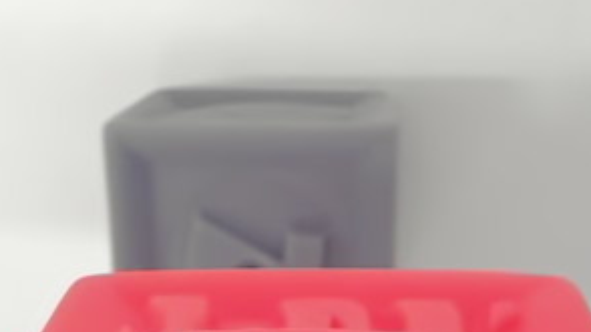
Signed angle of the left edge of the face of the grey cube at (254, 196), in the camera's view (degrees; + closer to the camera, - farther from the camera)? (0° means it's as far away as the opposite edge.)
-6
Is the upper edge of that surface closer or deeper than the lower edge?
Closer
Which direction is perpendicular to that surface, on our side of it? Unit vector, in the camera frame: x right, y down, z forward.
(-0.06, 0.21, -0.98)
